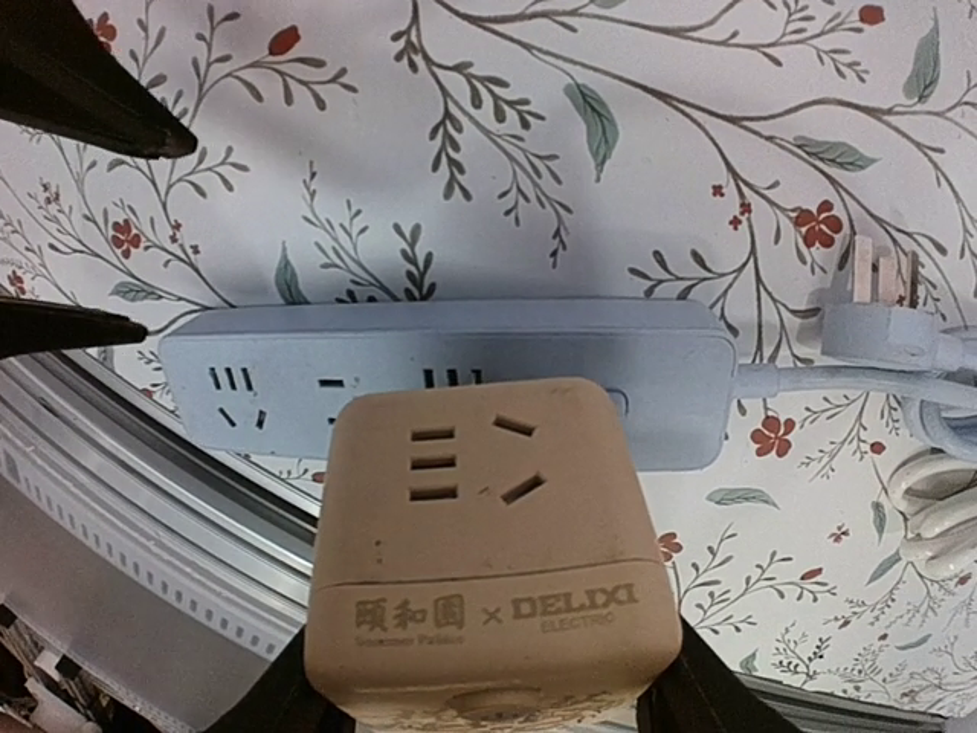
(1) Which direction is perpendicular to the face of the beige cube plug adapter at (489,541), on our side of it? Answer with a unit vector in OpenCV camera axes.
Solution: (-0.05, -0.75, -0.66)
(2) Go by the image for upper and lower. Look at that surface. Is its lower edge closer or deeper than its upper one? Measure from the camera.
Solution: closer
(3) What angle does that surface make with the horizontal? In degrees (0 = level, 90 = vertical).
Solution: 76 deg
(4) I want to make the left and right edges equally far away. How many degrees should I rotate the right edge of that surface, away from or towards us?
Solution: turn it away from us by 3 deg
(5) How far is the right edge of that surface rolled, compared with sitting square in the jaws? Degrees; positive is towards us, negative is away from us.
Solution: 2
